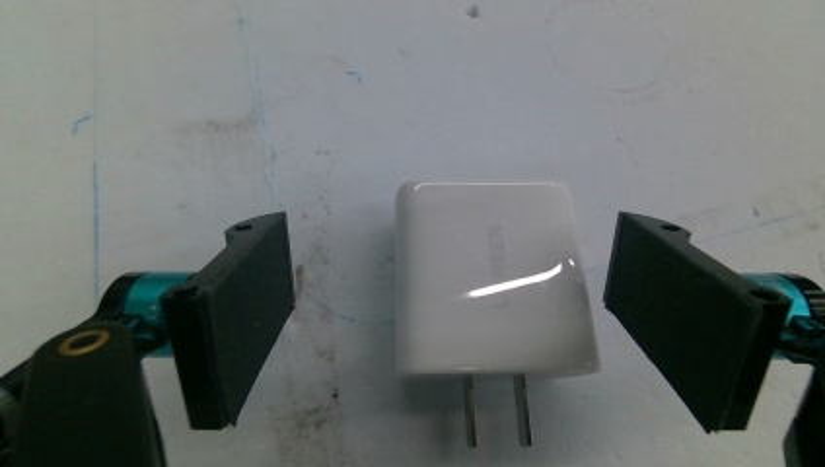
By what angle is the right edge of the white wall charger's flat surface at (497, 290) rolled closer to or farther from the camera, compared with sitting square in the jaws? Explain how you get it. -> Normal (right, down, forward): [0.04, -0.40, -0.92]
Line between the fingertips: [1.00, 0.00, 0.00]
Result: Farther by 2°
